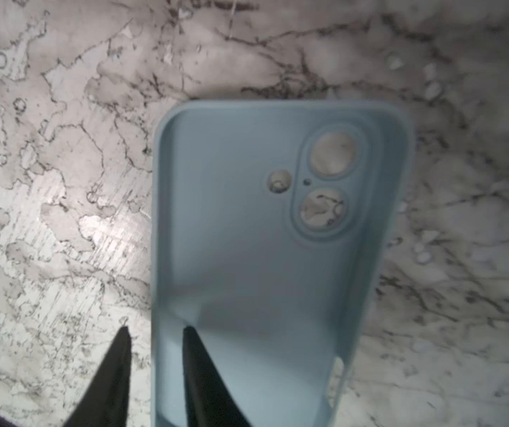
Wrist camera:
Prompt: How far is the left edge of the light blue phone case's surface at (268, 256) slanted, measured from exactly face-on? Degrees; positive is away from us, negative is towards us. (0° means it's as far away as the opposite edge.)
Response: -17

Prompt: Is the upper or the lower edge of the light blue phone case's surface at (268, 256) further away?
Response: lower

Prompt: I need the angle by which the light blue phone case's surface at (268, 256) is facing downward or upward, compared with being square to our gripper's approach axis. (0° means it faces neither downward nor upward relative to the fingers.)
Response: 12 deg up

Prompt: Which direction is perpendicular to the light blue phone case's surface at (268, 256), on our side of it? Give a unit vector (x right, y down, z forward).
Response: [0.24, 0.28, -0.93]

